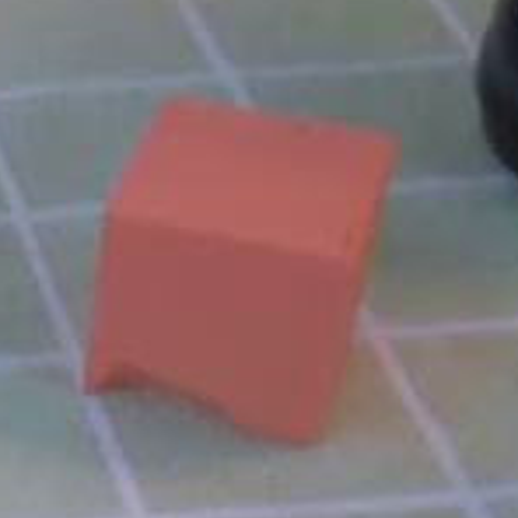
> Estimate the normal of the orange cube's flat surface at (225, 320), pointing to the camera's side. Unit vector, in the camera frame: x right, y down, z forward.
x=-0.21, y=0.53, z=-0.82
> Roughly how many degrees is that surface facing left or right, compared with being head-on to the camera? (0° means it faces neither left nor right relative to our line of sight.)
15° left
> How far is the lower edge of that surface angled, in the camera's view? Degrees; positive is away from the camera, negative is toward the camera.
35
